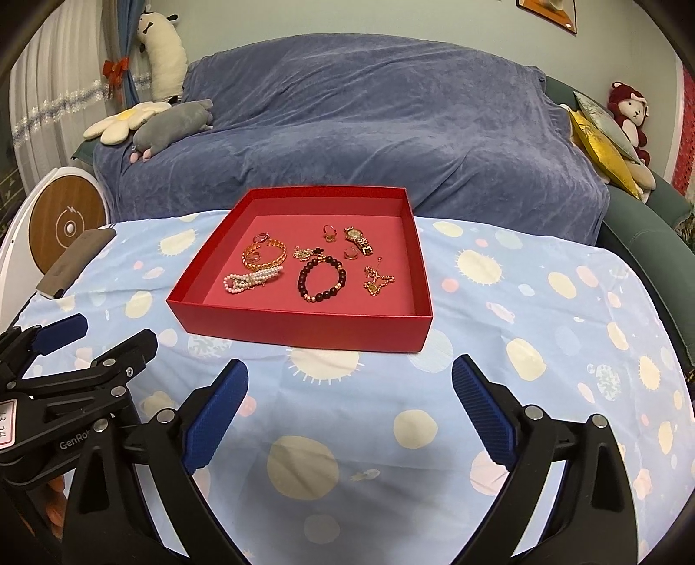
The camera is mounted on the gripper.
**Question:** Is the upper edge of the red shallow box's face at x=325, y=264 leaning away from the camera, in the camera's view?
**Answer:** yes

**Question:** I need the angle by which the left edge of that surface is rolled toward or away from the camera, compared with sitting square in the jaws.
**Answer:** away from the camera by 1 degree

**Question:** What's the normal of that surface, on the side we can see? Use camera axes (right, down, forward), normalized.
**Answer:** [-0.02, -0.72, -0.70]

